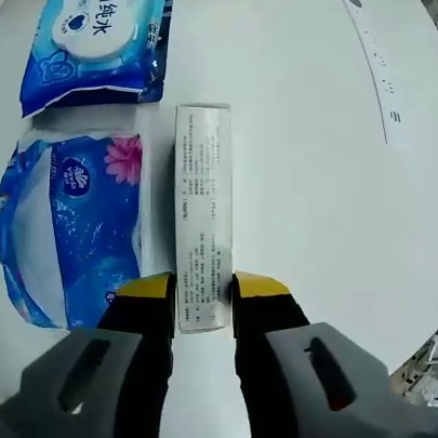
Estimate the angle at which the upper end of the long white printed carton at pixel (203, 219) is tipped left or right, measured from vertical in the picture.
1 deg right

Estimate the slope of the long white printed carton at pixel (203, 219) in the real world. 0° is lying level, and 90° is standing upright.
1 deg

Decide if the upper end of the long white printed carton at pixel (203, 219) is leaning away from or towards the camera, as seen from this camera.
towards

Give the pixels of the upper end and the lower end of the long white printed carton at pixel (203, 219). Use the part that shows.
(204, 104) and (202, 334)

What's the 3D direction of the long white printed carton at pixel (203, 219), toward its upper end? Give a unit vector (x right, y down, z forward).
(0.01, -0.99, -0.12)

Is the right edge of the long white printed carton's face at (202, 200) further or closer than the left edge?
further

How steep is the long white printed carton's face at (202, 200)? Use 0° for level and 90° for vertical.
3 deg

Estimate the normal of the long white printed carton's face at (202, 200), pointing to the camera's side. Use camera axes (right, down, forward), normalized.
(0.26, 0.11, -0.96)

